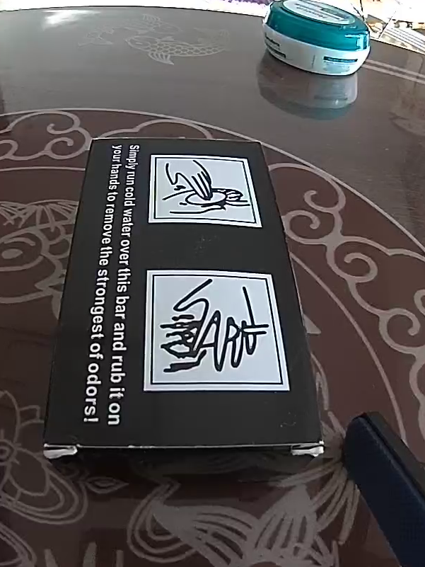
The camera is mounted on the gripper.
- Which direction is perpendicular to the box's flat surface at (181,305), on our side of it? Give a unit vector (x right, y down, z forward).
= (0.09, -0.59, -0.80)
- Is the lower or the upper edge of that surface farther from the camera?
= Upper.
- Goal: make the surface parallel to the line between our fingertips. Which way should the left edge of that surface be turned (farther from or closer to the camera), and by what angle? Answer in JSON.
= {"turn": "none", "degrees": 0}
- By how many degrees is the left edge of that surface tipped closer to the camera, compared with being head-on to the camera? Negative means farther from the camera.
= 3
